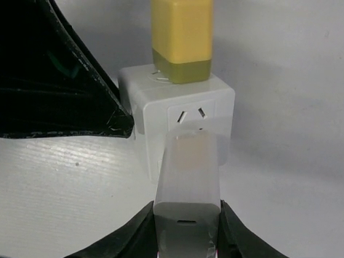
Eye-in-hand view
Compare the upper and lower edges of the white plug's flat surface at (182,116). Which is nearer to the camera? upper
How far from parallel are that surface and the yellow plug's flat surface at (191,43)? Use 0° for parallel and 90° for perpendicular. 8 degrees
